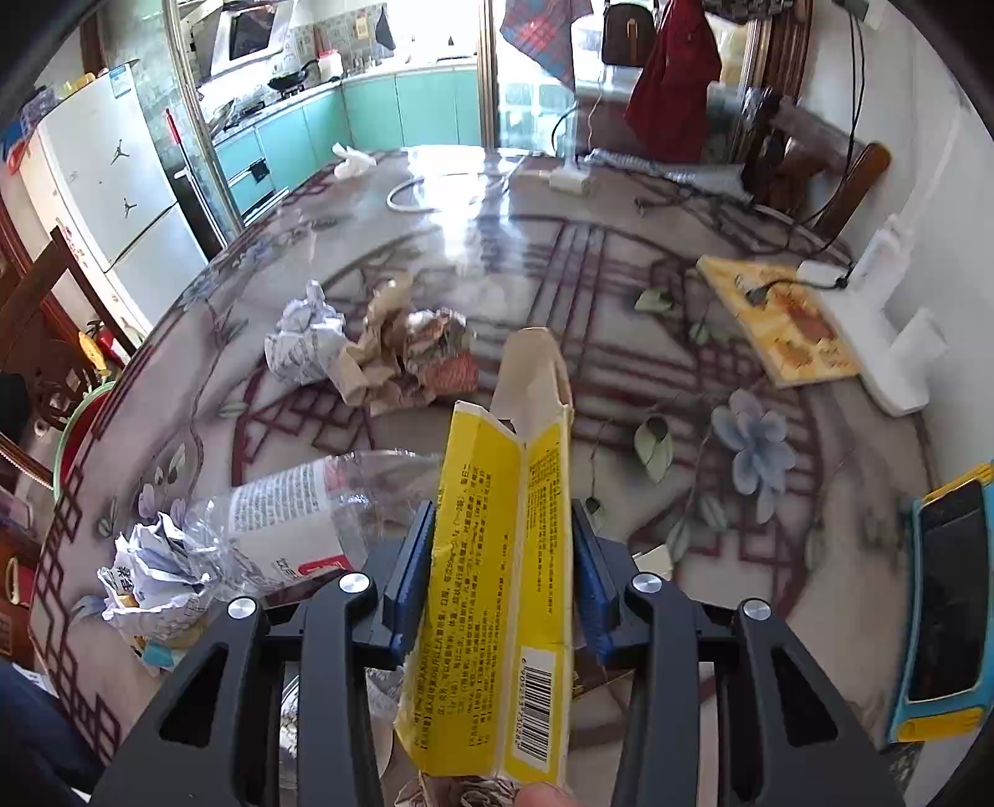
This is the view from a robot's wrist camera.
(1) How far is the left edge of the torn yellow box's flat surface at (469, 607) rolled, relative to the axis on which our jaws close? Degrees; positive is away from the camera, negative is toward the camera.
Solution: -23
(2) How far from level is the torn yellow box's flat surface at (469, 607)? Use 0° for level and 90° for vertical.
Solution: 25 deg
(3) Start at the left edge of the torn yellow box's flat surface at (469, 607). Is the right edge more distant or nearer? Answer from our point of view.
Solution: more distant
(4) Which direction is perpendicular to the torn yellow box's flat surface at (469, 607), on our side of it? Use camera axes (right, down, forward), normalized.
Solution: x=0.39, y=-0.48, z=-0.78
